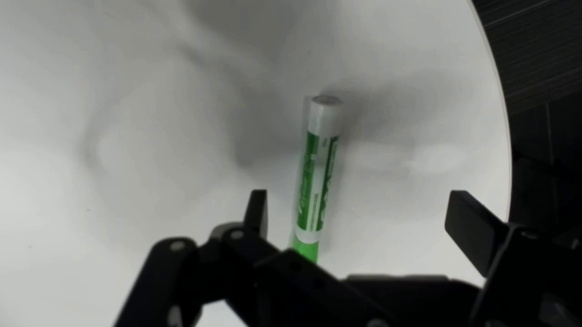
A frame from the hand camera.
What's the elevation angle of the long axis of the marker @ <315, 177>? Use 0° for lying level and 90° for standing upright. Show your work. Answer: Ends: lower <302, 261>; upper <327, 95>
Axis, upper to lower (right, down, forward): [-0.12, 0.95, 0.29]
Up: [0.04, 0.44, -0.90]
Result: 9°
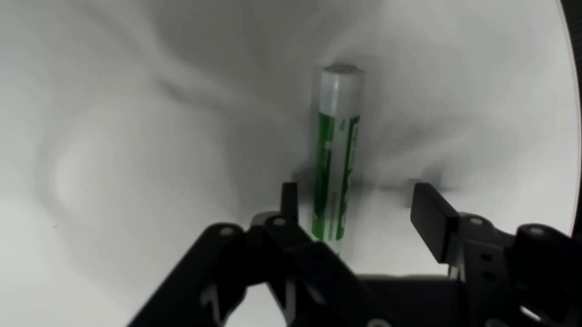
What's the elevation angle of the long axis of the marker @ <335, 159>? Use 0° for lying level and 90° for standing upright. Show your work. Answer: Ends: upper <343, 64>; lower <326, 253>
Axis, lower to upper (right, down, forward): [0.02, -0.90, -0.44]
Up: [0.04, 0.44, -0.90]
Result: 0°
